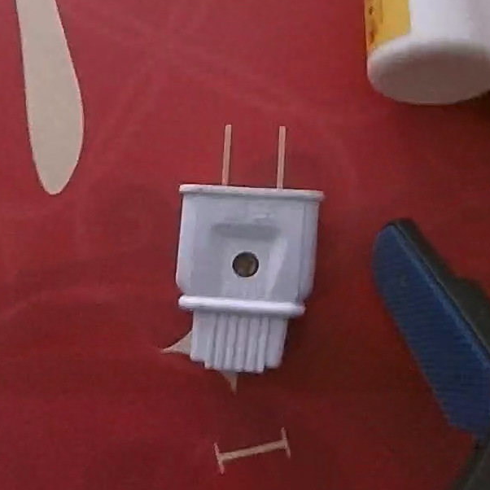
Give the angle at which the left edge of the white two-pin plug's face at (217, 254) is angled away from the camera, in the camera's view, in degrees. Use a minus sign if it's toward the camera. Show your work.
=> Normal (right, down, forward): x=-0.05, y=0.03, z=-1.00
Result: 6
